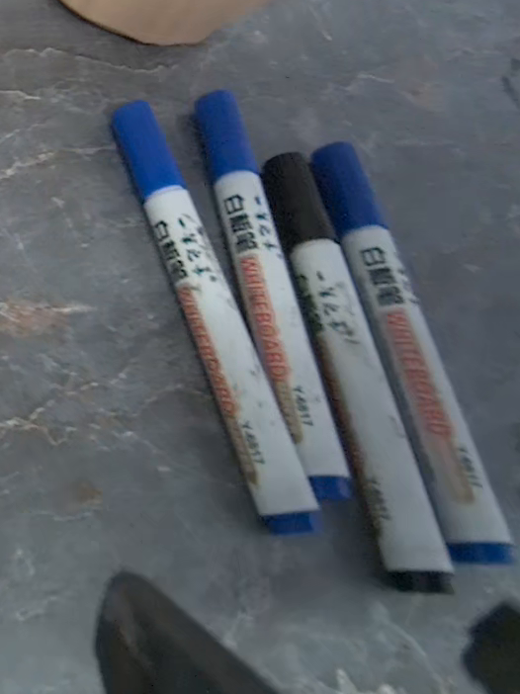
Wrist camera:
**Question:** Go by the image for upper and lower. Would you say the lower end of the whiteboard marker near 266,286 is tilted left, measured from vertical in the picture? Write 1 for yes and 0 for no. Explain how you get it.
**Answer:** Ends: lower 329,500; upper 209,93
Result: 0

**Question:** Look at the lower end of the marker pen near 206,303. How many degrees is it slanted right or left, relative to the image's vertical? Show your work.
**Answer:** Ends: lower 295,533; upper 128,104
Result: 21 degrees right

